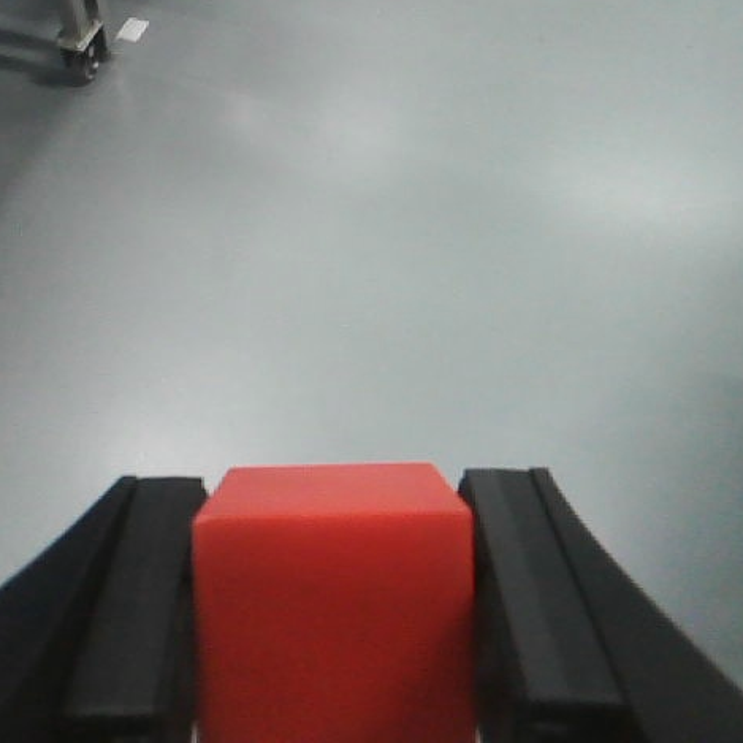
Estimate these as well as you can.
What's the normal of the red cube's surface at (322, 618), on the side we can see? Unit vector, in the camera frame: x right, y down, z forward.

(0.09, 0.25, -0.96)

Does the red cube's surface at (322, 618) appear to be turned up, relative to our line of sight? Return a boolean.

False

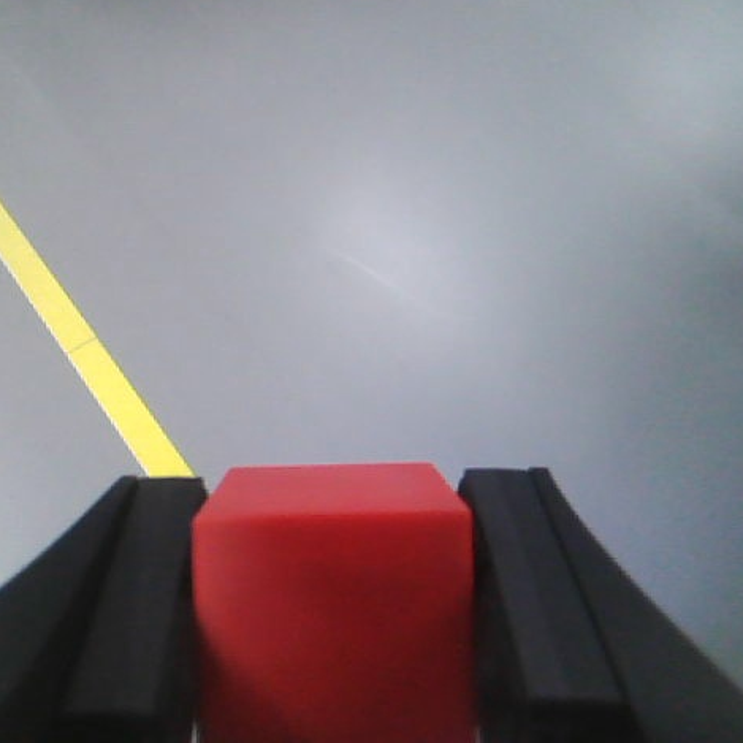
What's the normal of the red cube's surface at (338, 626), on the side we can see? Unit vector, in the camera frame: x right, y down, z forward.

(0.15, 0.16, -0.98)

